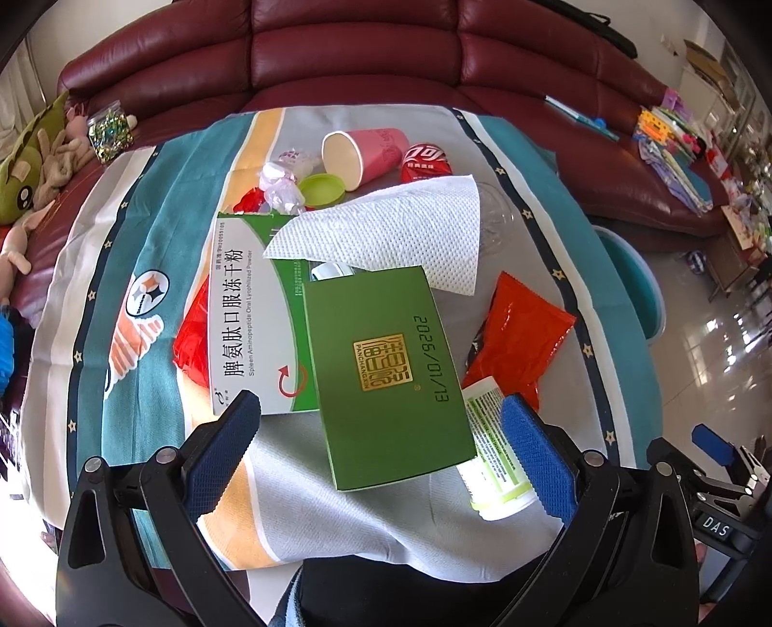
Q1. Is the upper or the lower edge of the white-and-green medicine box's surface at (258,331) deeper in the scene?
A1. upper

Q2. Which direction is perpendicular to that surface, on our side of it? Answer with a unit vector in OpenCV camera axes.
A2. x=0.31, y=-0.28, z=-0.91

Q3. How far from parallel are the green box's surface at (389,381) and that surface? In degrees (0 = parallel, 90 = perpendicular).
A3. 15 degrees

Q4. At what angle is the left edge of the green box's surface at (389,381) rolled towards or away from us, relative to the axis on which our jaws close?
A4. towards by 2 degrees

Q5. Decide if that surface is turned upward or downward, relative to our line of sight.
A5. up

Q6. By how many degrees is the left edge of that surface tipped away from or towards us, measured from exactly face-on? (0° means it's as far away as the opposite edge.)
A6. towards by 5 degrees

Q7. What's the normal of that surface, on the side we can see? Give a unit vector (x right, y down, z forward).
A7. x=0.08, y=-0.40, z=-0.91

